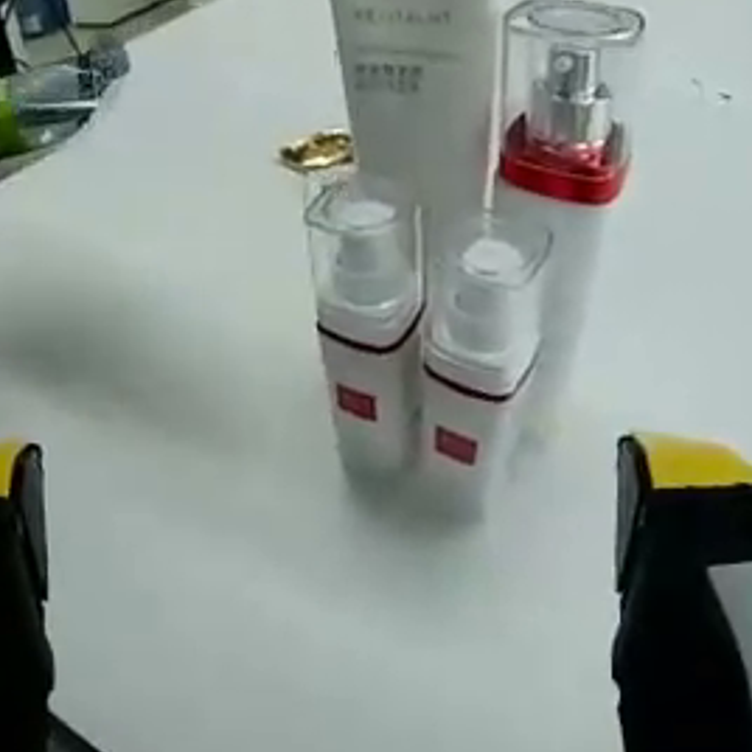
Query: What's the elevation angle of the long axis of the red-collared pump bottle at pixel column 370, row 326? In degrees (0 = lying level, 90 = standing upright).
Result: 81°.
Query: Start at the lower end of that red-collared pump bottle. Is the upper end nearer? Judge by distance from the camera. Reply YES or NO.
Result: YES
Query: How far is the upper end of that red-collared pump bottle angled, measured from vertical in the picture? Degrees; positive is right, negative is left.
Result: -4
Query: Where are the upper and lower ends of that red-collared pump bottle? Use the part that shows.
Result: column 359, row 175 and column 379, row 476
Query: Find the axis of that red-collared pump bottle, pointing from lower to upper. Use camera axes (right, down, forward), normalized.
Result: (-0.05, -0.74, -0.68)
